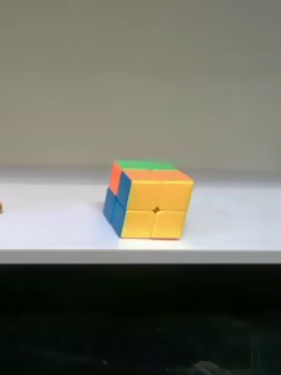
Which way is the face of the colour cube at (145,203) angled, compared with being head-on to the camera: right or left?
right

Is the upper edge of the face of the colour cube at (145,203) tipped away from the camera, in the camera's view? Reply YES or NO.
NO

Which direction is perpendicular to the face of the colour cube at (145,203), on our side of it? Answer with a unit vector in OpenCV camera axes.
x=0.33, y=0.43, z=-0.84

